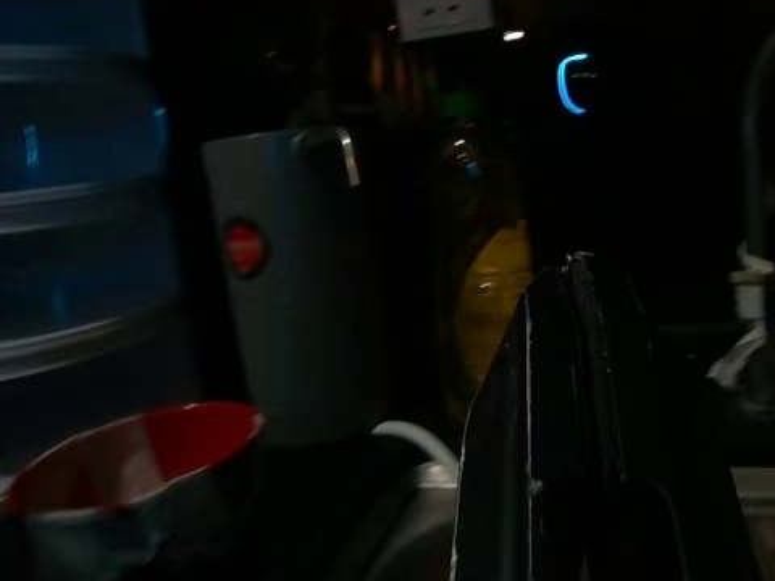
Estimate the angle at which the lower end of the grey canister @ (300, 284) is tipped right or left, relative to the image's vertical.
Right by 9°.
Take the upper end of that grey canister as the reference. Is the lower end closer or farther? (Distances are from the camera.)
Farther.
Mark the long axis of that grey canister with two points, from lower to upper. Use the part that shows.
(327, 443) and (275, 131)
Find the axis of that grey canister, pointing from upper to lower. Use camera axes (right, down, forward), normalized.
[0.15, 0.96, 0.25]
